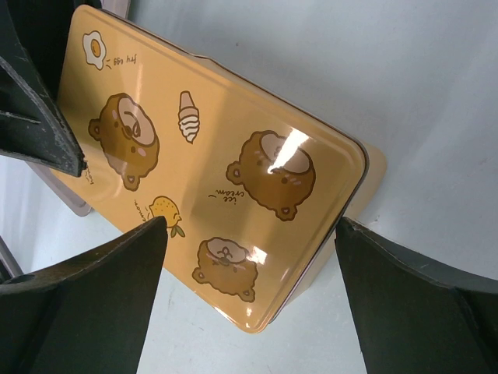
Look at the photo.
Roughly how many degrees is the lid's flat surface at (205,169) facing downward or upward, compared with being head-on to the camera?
12 deg downward

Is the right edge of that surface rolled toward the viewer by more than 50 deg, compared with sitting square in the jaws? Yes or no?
No

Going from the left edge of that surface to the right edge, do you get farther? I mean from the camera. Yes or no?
No

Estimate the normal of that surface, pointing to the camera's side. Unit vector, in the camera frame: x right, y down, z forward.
[-0.46, 0.22, -0.86]

